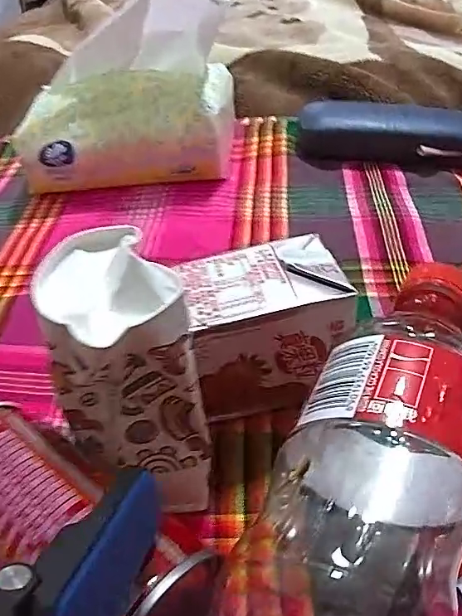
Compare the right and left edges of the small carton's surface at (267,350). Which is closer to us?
Left
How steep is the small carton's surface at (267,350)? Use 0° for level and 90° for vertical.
88°
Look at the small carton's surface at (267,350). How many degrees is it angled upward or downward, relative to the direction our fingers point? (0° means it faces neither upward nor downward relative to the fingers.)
31° down
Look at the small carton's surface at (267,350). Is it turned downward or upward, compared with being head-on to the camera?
Down
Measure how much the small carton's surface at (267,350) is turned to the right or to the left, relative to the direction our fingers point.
23° right
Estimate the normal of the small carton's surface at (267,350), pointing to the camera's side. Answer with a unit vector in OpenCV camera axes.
[0.20, 0.64, -0.74]
